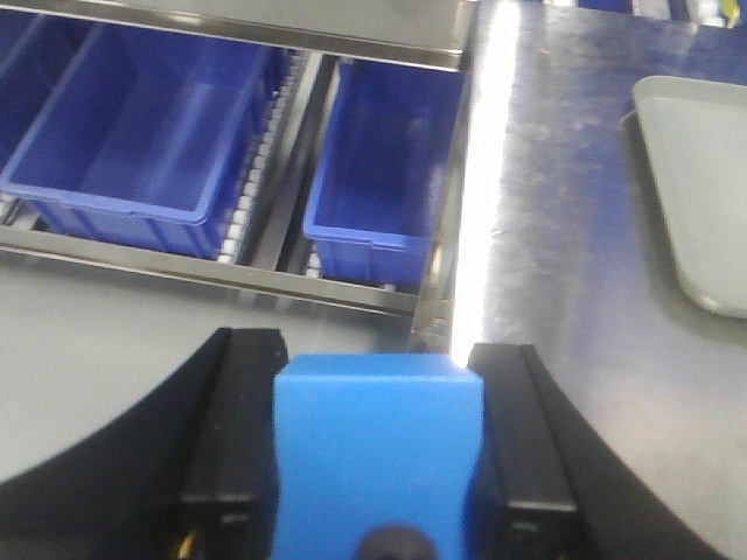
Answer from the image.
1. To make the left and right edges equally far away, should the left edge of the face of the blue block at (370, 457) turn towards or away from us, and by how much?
turn it away from us by 5 deg
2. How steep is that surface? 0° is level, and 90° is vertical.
35 deg
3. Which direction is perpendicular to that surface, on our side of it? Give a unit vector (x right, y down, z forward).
[0.10, -0.02, -1.00]
